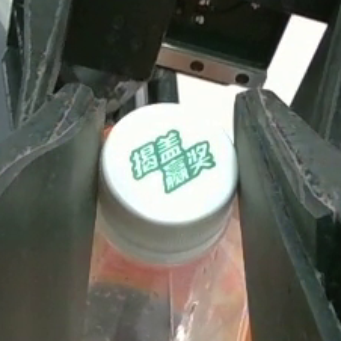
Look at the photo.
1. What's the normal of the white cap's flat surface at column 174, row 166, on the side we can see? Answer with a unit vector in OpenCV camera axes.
x=0.08, y=-0.36, z=-0.93
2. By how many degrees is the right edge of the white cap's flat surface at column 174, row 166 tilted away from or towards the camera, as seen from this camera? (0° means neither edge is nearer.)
Away from the camera by 5 deg
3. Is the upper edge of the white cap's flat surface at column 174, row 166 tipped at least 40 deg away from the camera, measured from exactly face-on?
No
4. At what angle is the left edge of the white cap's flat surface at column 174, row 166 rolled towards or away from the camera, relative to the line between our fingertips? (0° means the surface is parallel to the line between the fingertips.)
Towards the camera by 5 deg
